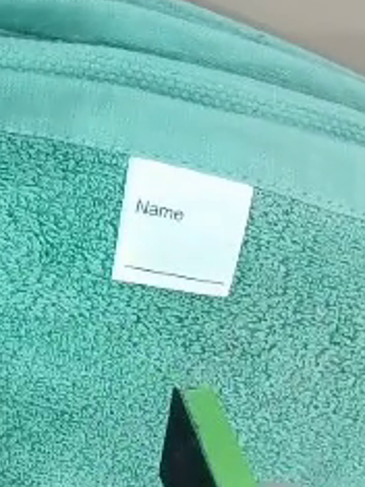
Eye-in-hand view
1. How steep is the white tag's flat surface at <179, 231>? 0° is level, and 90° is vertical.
2 degrees
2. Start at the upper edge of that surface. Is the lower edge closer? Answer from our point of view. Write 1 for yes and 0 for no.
0
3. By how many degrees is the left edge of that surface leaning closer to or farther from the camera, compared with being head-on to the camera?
6 degrees closer
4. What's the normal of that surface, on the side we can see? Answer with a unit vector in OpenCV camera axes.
[0.10, 0.37, -0.92]
